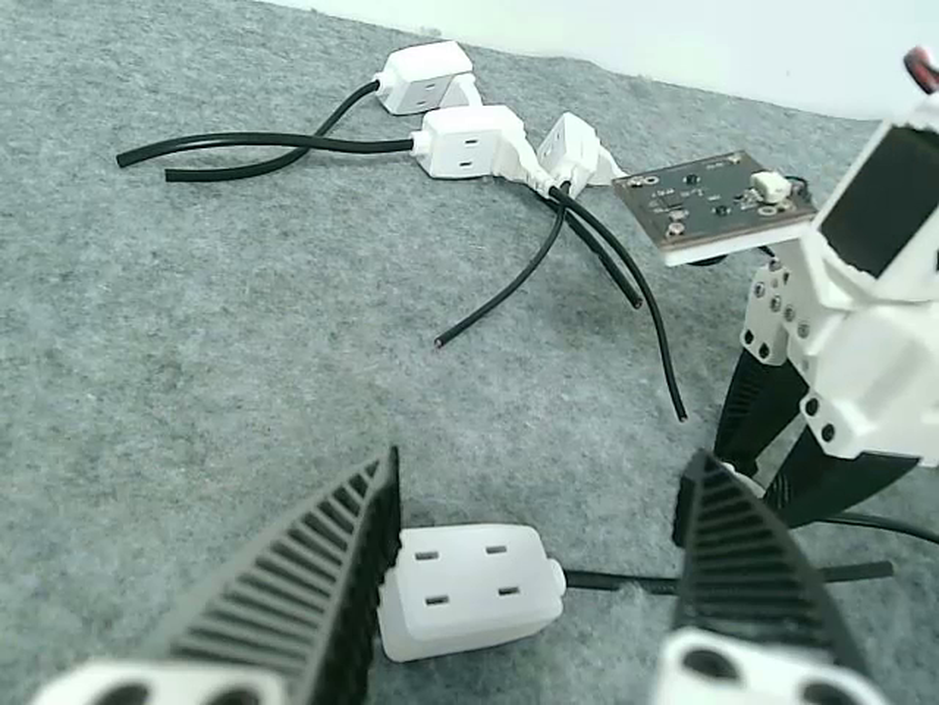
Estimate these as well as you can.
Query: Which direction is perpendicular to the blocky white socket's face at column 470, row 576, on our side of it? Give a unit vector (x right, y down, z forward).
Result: (0.38, -0.61, -0.69)
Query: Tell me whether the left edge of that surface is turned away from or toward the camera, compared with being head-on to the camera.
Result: toward the camera
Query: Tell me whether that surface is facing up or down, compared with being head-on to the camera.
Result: up
